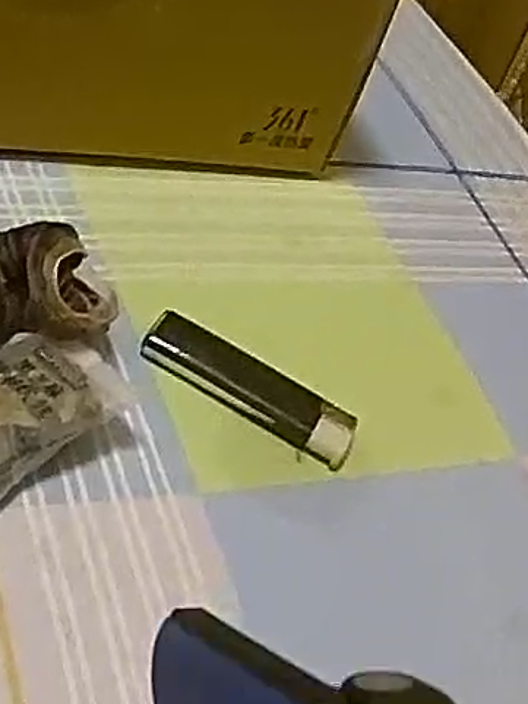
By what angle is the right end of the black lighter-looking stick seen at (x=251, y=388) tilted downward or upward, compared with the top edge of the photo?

down by 31 deg

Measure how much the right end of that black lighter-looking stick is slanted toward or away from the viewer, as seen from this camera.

toward by 2 deg

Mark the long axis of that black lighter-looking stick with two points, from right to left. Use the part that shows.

(x=351, y=449) and (x=149, y=327)

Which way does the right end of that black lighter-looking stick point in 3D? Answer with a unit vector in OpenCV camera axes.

(0.87, 0.50, -0.05)

